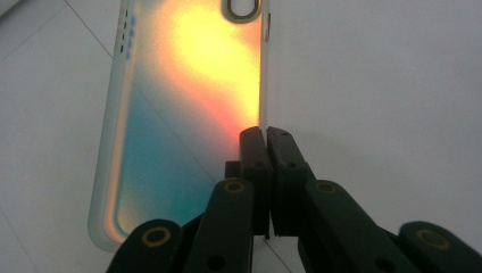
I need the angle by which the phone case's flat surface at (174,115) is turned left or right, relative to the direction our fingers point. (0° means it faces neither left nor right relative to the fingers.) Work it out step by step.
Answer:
Normal (right, down, forward): [-0.11, -0.16, -0.98]
Fingers: [-0.01, -0.31, 0.95]
Result: Left by 8°
